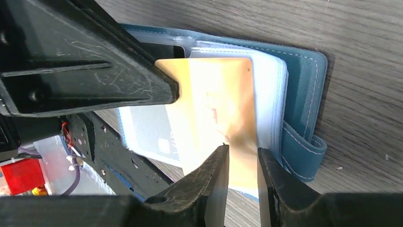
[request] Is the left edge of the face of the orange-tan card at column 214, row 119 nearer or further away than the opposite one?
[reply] Further away.
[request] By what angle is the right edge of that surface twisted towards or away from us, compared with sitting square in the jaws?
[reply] Towards by 21 deg.
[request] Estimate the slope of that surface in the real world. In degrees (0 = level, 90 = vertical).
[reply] 18 deg.
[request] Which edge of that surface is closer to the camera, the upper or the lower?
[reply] Upper.
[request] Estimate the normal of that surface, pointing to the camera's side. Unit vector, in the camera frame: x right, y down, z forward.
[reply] x=-0.50, y=0.39, z=-0.78
